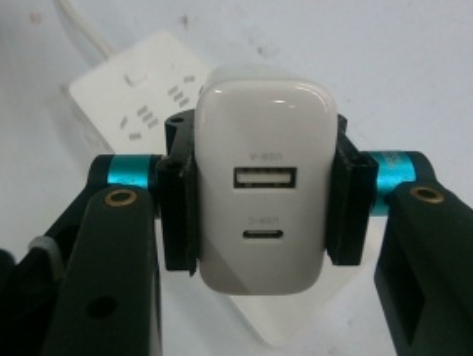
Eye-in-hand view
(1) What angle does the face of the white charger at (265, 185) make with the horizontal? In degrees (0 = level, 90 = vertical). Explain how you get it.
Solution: Normal (right, down, forward): [0.01, 0.31, -0.95]
Up: [-0.01, -0.42, -0.91]
Result: 43°
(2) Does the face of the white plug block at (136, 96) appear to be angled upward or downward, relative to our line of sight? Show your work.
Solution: Normal (right, down, forward): [-0.01, -0.41, -0.91]
Result: up
